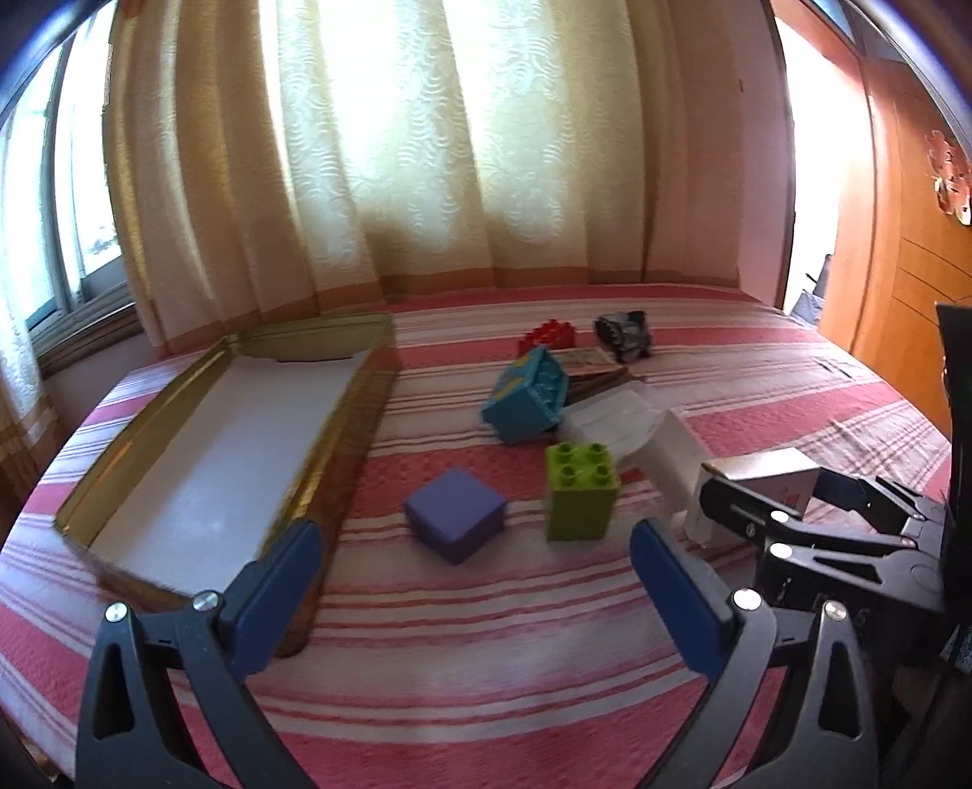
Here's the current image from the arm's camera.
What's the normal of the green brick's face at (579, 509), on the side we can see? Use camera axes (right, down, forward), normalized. x=-0.06, y=0.49, z=-0.87
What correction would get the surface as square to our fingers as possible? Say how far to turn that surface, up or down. turn it 18 degrees up
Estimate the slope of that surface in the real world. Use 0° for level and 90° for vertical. 87 degrees
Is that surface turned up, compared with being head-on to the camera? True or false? false
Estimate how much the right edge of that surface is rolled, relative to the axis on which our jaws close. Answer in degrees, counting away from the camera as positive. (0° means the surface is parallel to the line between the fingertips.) -5
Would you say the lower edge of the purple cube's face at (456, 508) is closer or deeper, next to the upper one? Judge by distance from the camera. closer
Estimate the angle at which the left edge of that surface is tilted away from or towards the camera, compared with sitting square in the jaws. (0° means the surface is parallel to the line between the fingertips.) 4 degrees away
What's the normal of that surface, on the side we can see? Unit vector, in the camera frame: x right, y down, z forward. x=-0.04, y=-0.85, z=-0.52
